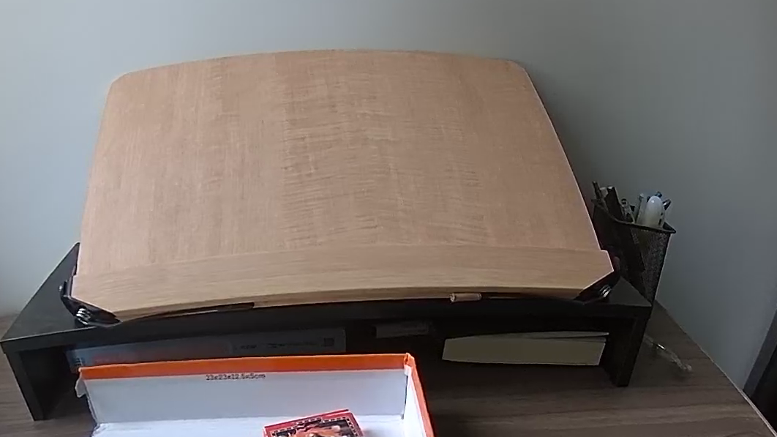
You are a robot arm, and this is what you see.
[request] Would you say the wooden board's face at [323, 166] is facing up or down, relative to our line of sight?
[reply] Up.
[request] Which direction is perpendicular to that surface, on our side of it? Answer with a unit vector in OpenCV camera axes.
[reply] (0.12, -0.59, -0.80)
